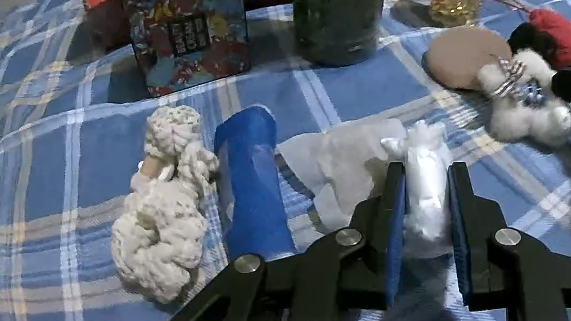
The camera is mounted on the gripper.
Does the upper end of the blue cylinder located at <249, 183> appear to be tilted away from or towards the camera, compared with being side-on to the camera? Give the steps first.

Ends: upper <247, 105>; lower <258, 261>
Axis, lower to upper (right, down, forward): (-0.09, -0.81, 0.58)
Result: Away

